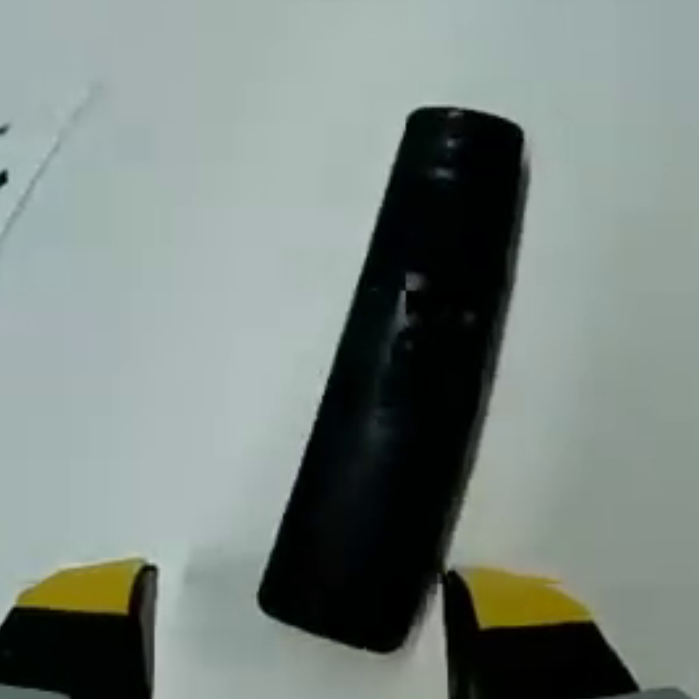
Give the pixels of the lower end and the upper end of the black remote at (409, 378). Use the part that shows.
(330, 639) and (469, 110)

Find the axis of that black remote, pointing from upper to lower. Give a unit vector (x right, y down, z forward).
(-0.27, 0.93, -0.24)

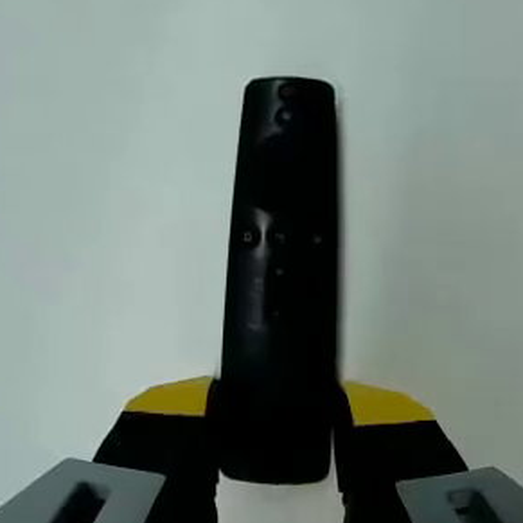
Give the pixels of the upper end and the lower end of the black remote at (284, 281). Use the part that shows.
(293, 78) and (273, 483)

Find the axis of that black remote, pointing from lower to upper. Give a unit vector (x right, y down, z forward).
(0.06, -0.98, 0.16)

